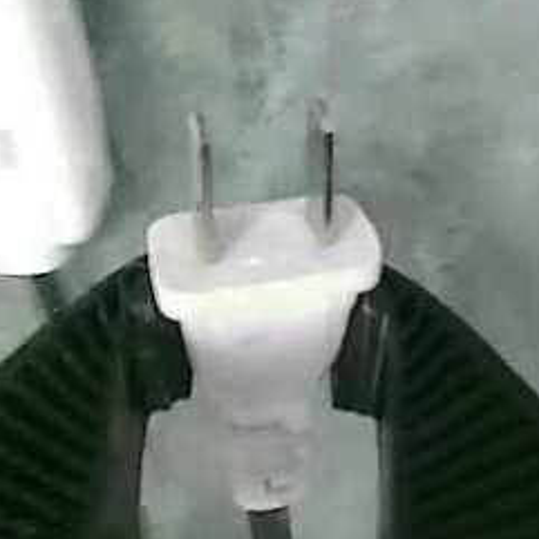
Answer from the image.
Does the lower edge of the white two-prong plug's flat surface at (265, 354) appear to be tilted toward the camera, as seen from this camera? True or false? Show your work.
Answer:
Normal (right, down, forward): [0.15, 0.53, -0.83]
Result: False
